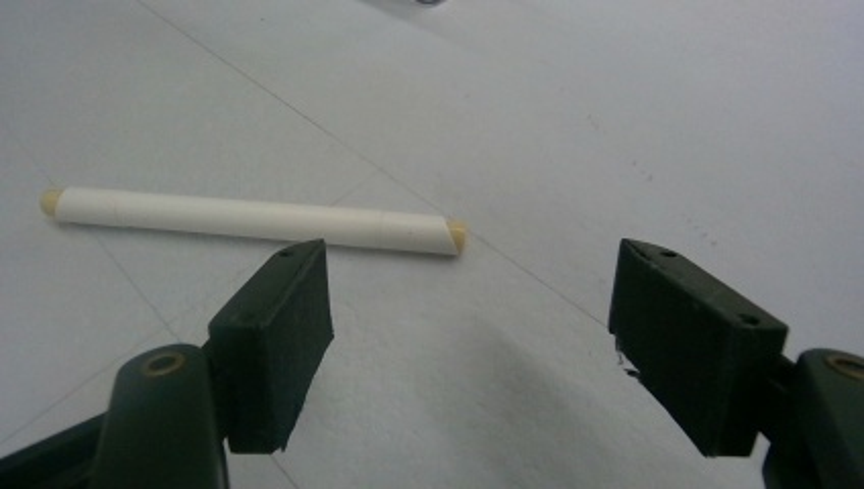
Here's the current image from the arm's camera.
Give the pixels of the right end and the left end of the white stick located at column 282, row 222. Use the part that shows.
column 465, row 237 and column 41, row 201
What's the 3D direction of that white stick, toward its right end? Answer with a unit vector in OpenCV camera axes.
[1.00, 0.08, -0.03]
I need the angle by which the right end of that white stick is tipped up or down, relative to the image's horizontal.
5 degrees down
